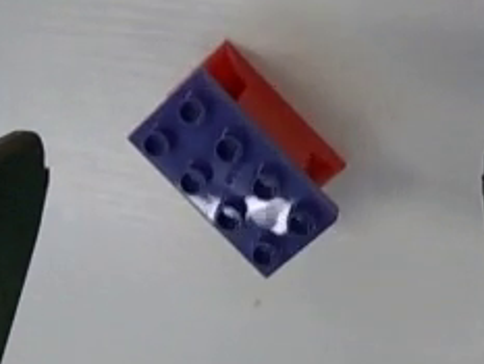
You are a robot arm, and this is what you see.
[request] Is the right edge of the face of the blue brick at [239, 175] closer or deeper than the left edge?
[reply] closer
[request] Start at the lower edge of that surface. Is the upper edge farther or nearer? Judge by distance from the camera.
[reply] nearer
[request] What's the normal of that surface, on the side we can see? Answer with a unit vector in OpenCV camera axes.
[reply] (-0.16, 0.32, -0.93)
